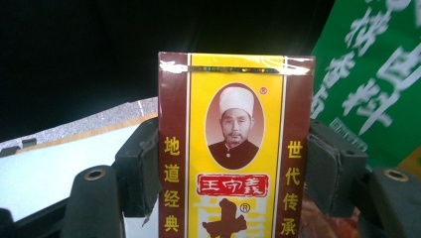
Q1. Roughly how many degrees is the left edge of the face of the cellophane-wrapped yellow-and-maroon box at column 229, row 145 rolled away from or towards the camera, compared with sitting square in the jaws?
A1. 0°

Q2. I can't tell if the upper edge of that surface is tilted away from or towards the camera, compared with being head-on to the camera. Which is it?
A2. Towards the camera

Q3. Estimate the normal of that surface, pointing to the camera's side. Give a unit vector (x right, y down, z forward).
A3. x=0.01, y=0.09, z=-1.00

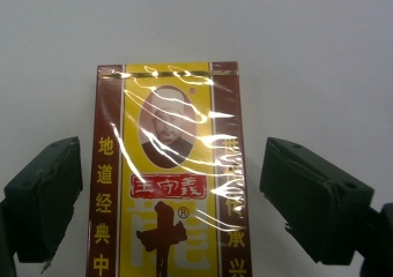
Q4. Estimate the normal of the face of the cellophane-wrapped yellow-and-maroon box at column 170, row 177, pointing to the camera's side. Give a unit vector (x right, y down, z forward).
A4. x=0.13, y=-0.20, z=-0.97

